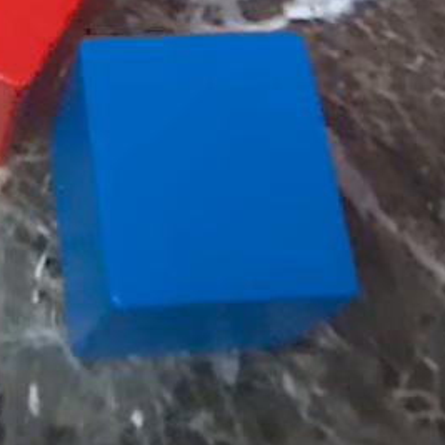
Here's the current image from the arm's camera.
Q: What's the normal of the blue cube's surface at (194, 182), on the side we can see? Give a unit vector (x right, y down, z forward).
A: [0.25, -0.26, -0.93]
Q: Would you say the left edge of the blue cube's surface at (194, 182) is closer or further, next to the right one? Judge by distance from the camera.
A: Closer.
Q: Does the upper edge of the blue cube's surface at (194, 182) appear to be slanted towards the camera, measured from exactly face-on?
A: No.
